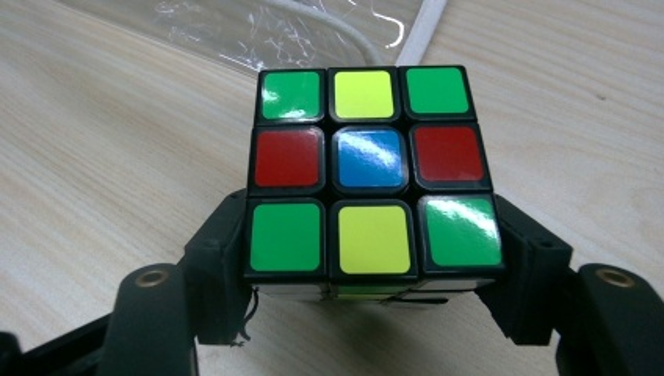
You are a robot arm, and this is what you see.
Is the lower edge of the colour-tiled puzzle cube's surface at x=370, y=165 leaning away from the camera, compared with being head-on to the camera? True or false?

False

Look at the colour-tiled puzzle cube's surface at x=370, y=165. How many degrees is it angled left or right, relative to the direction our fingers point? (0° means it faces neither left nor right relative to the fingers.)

Left by 3 degrees

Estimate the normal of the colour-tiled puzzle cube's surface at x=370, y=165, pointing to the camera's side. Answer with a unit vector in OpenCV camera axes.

[-0.03, -0.35, -0.94]

